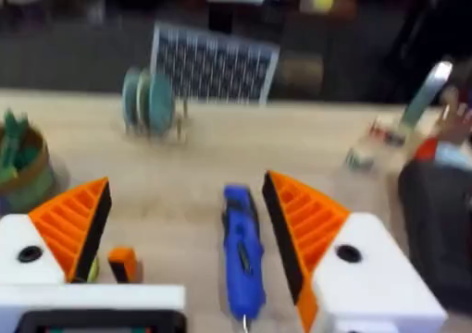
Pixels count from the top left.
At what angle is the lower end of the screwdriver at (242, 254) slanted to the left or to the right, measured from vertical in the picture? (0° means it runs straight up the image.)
to the right by 4°
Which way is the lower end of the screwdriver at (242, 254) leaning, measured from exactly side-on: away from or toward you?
toward me
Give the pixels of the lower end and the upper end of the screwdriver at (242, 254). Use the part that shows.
(247, 332) and (238, 184)
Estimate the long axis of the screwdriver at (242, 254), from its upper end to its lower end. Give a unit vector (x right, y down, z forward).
(0.04, 0.72, -0.69)
